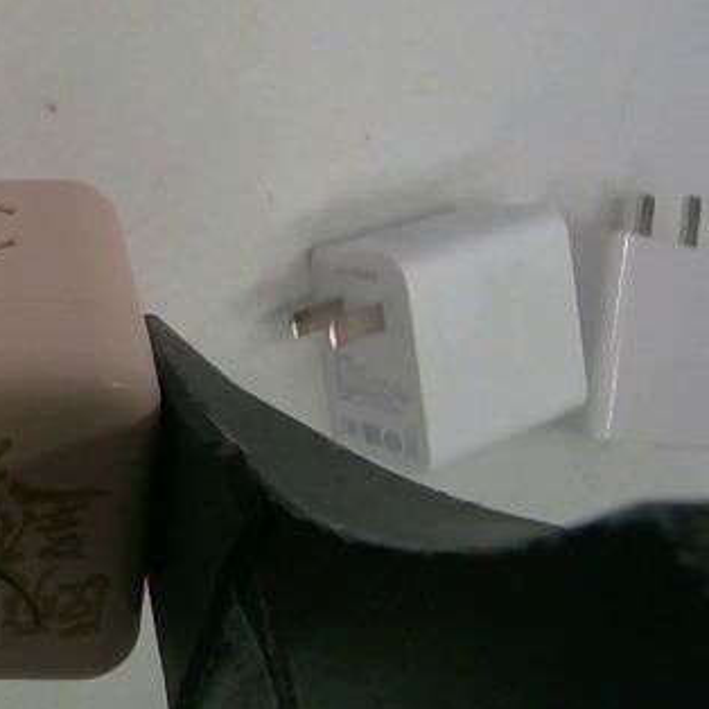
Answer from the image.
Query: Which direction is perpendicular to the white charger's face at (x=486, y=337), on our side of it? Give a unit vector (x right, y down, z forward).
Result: (0.68, 0.16, -0.71)
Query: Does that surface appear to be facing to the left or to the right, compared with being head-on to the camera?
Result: right
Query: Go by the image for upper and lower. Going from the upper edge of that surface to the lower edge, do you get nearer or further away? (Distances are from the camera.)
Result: further away
